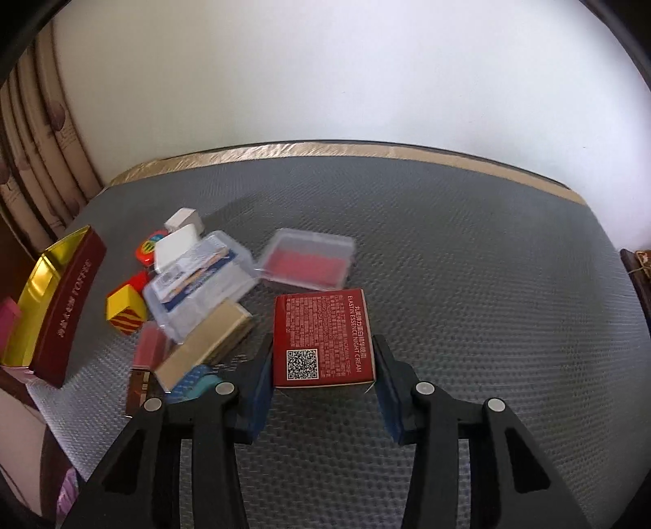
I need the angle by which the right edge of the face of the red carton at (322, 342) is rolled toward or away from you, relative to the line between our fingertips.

6° toward me

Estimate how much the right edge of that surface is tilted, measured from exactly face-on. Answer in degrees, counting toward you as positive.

7

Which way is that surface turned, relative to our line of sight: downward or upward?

Upward

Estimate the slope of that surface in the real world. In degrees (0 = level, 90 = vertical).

4°

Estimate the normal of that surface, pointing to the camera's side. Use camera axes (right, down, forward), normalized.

x=-0.10, y=-0.63, z=-0.77

